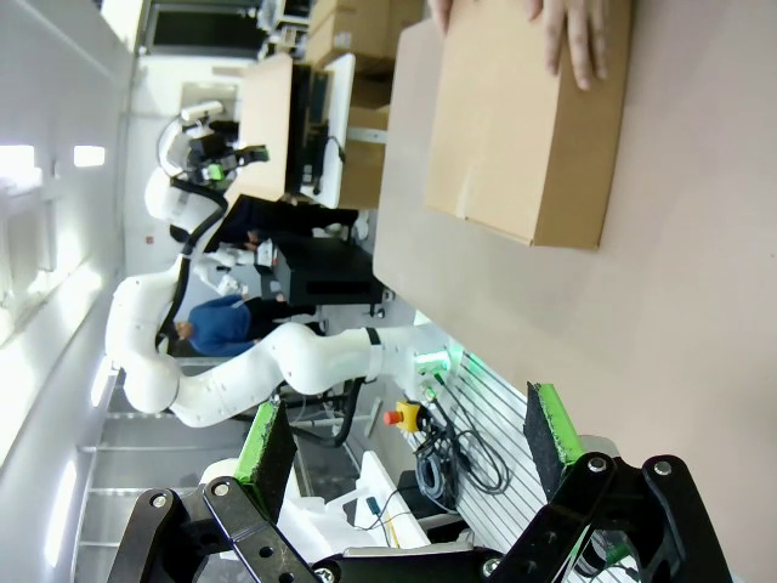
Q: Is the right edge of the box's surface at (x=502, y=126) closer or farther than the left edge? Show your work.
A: Normal (right, down, forward): (-0.92, 0.00, -0.40)
Result: closer
